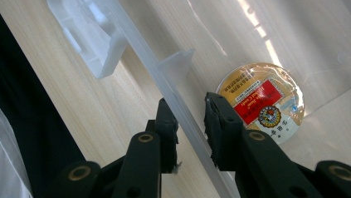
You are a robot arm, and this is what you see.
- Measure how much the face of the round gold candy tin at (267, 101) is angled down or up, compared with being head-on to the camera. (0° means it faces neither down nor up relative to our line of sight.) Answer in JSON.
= {"direction": "down", "degrees": 2}
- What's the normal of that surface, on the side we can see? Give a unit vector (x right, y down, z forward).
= x=-0.04, y=0.02, z=-1.00
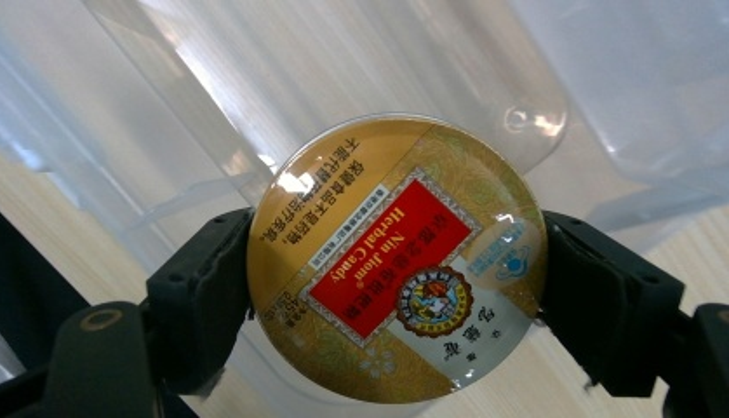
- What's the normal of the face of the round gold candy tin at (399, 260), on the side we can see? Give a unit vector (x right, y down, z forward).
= x=0.00, y=0.14, z=-0.99
